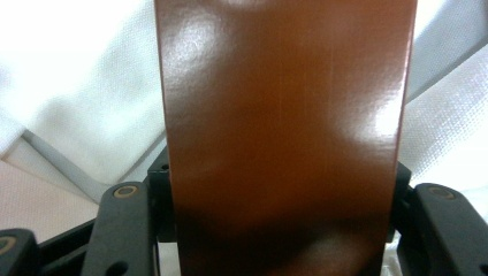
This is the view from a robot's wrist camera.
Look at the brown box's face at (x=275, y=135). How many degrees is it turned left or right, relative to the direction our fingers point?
Left by 1 degree.
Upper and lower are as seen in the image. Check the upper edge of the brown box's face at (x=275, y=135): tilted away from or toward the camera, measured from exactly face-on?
Toward.
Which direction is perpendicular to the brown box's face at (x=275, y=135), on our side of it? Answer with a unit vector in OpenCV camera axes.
x=-0.02, y=0.22, z=-0.97
